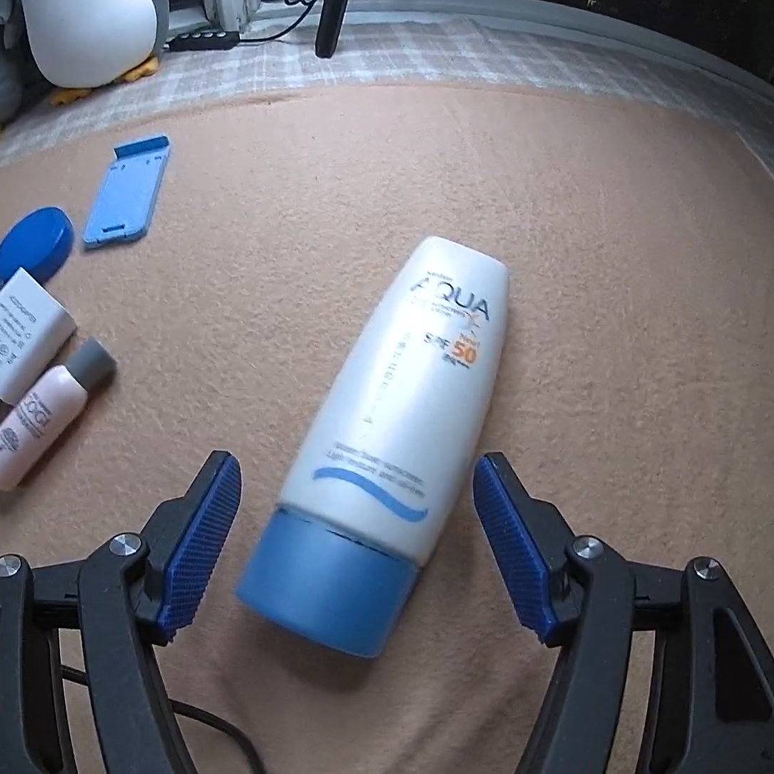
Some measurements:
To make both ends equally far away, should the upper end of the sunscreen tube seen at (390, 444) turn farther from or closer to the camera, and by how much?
turn it closer to the camera by 25 degrees
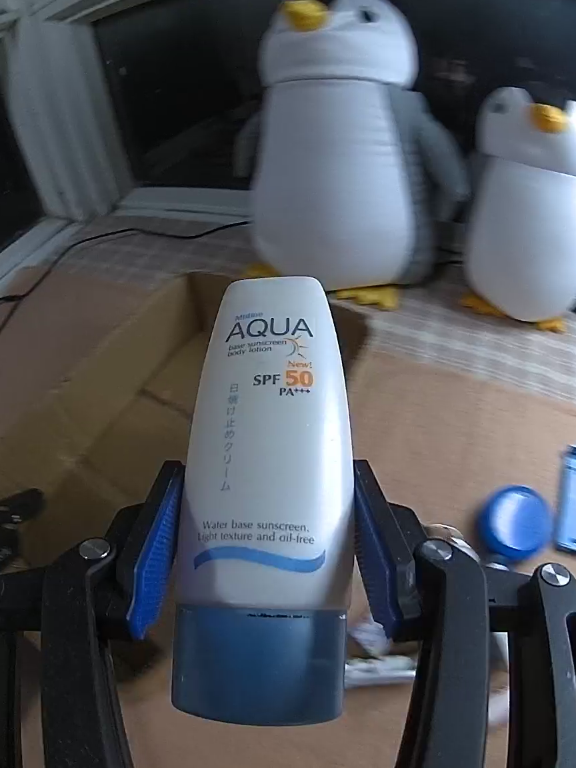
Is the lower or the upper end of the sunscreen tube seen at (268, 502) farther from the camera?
the upper end
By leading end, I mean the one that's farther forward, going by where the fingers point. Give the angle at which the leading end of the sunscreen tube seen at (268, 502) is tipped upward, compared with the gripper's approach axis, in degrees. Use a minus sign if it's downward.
42
